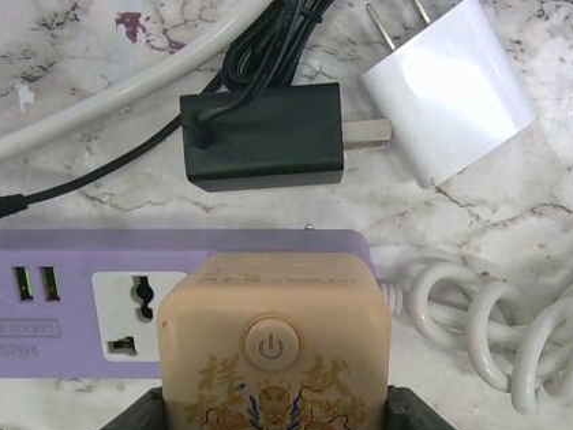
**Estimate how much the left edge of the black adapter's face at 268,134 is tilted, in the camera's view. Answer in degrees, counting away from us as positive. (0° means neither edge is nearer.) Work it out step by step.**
Normal (right, down, forward): [-0.05, 0.00, -1.00]
Result: 5

